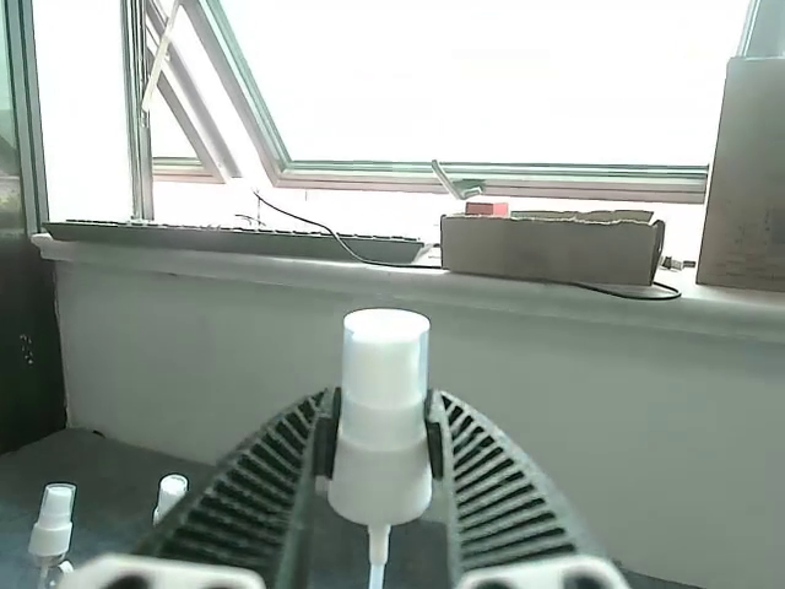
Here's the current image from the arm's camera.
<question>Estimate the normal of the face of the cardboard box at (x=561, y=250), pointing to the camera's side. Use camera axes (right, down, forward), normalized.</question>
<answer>(-0.50, 0.34, -0.80)</answer>
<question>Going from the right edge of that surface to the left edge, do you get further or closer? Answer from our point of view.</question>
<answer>further</answer>
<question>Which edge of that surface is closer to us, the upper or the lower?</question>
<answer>upper</answer>
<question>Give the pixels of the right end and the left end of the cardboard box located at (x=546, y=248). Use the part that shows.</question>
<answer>(x=662, y=250) and (x=441, y=245)</answer>
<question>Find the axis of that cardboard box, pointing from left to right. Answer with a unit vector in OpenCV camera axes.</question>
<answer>(0.89, 0.06, -0.45)</answer>
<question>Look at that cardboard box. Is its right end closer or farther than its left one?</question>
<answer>closer</answer>
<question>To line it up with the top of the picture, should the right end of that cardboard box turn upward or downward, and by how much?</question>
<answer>turn it up by 1°</answer>
